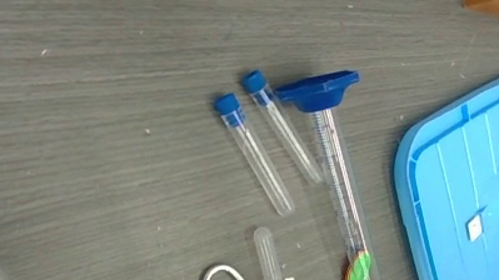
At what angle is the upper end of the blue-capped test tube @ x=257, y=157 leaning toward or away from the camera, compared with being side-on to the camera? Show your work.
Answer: Ends: upper x=221, y=96; lower x=290, y=213
Axis, lower to upper (right, down, forward): x=-0.47, y=-0.83, z=-0.29
Result: Toward the camera by 19 deg.
